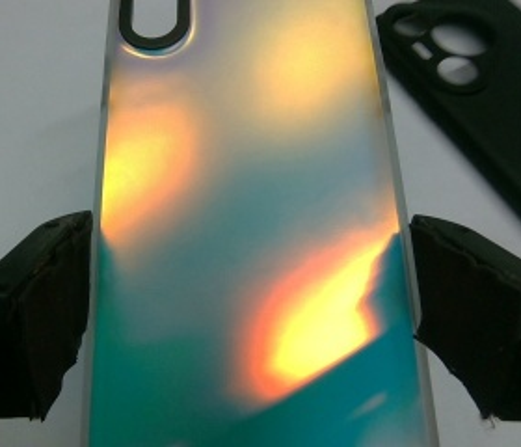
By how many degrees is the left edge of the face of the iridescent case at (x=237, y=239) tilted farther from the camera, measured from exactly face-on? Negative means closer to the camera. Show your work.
Normal (right, down, forward): x=0.12, y=-0.26, z=-0.96
Result: -4

